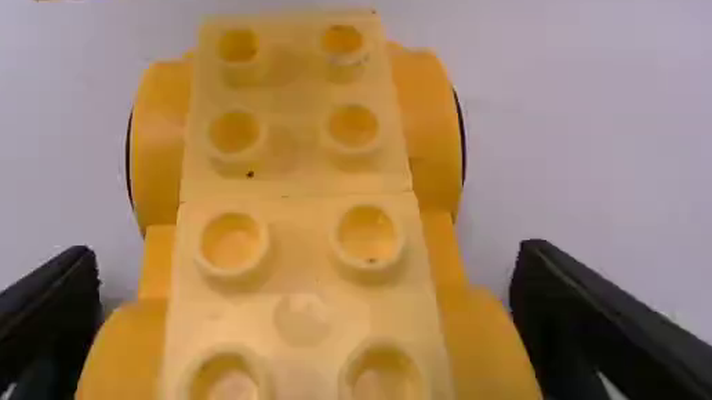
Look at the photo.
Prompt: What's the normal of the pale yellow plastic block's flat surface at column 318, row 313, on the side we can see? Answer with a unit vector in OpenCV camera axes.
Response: [0.04, -0.54, -0.84]

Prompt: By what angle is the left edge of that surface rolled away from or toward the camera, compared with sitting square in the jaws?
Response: 1° away from the camera.

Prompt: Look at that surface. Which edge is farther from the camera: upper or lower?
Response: The upper edge.

